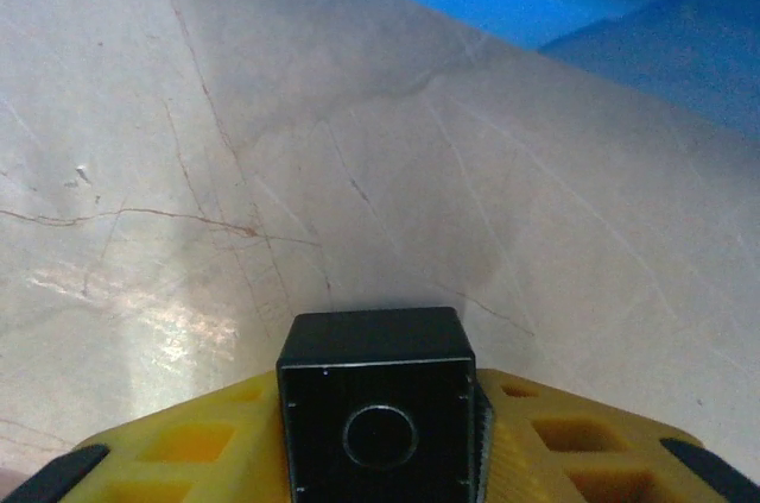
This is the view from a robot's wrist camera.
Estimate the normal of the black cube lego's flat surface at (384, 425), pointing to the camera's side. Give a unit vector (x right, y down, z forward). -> [0.00, 0.22, -0.98]
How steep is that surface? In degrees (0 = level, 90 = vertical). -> 4°
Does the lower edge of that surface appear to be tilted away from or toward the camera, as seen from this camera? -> away
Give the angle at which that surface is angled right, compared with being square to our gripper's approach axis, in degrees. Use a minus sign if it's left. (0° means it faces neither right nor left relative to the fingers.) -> 0
